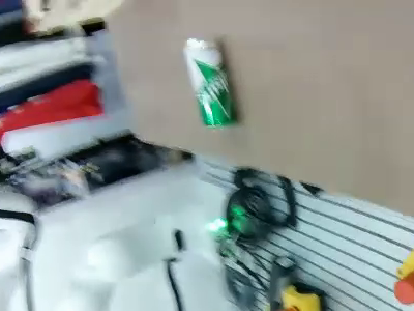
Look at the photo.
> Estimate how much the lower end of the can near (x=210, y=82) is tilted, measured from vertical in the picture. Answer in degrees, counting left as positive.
-14
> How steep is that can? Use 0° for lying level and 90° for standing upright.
1 deg
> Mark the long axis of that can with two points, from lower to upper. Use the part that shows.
(x=220, y=127) and (x=198, y=37)
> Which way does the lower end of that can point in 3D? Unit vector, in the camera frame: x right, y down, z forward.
(0.23, 0.95, 0.19)
